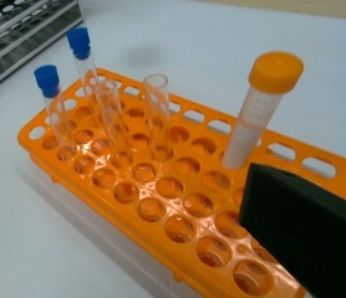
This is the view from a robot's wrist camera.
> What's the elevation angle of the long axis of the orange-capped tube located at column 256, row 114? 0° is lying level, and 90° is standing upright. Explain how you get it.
Ends: upper column 287, row 52; lower column 229, row 168
Axis, lower to upper (right, down, forward): [0.08, -0.57, -0.82]
Up: [0.00, -0.60, -0.80]
Result: 85 deg
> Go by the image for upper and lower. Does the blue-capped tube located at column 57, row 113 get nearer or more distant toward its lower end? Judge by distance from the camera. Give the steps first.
Ends: lower column 70, row 159; upper column 43, row 65
Axis, upper to lower (right, down, forward): [-0.07, 0.70, 0.71]
Result: More distant
